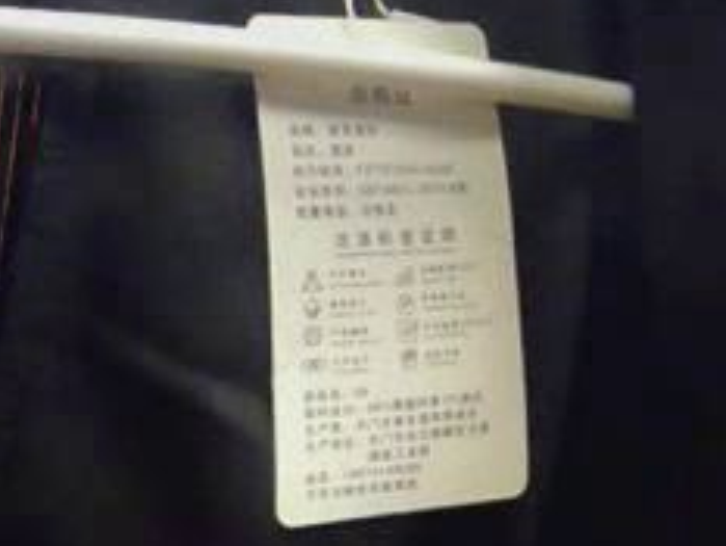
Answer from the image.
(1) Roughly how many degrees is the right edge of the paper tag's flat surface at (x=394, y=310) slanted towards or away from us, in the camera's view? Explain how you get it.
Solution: Normal (right, down, forward): (0.50, -0.07, -0.86)
Result: away by 32 degrees
